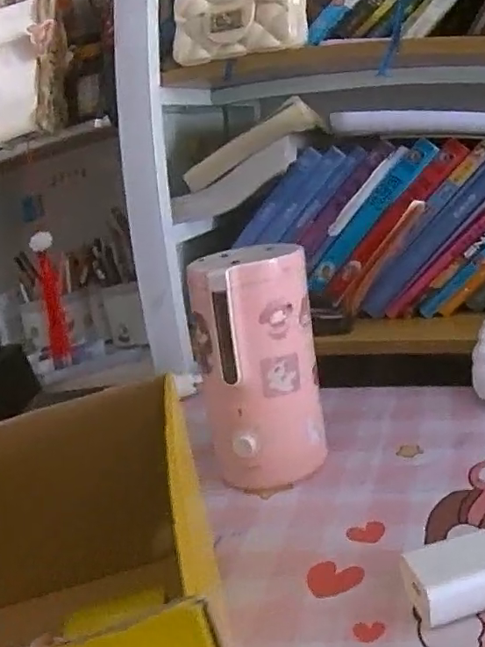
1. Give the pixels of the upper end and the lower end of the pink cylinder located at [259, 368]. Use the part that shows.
[243, 247] and [279, 489]
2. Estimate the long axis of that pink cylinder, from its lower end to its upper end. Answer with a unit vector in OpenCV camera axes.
x=-0.16, y=-0.96, z=-0.24
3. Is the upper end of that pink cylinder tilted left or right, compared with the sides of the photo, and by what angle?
8 deg left.
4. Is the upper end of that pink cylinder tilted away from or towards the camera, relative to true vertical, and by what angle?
0 deg.
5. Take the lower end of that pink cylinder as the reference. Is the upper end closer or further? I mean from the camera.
Closer.
